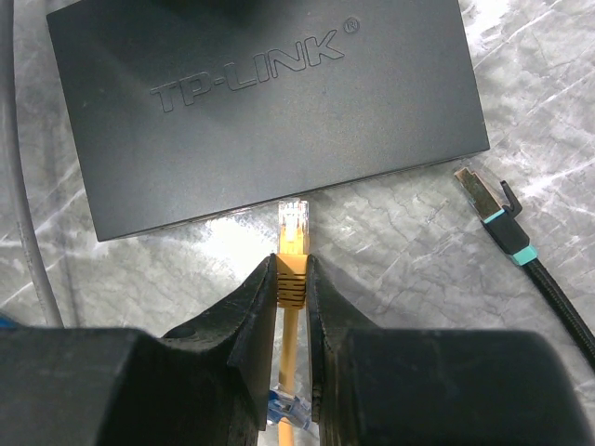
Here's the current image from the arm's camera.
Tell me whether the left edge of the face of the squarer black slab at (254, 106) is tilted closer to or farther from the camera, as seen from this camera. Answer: farther
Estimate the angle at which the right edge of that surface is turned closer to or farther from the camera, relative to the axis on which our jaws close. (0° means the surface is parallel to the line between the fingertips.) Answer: 11° closer
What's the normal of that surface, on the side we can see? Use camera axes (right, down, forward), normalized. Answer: (-0.22, 0.08, -0.97)
